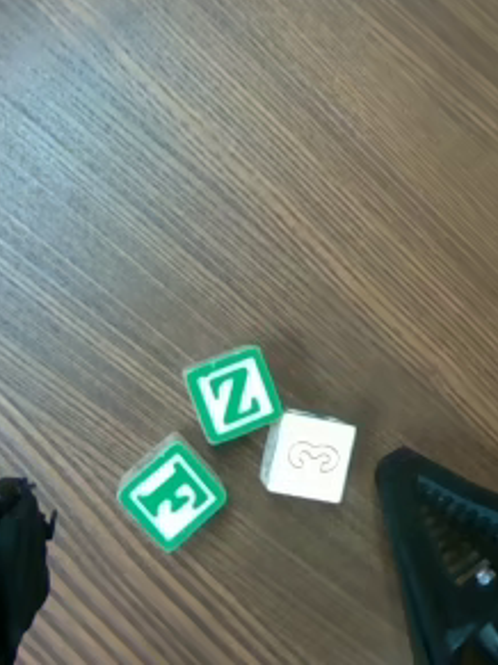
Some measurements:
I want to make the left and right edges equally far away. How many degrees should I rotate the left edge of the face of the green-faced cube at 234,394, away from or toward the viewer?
Turn it 6° away from the viewer
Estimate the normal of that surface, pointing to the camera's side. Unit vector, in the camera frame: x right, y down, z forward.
(0.13, -0.01, -0.99)
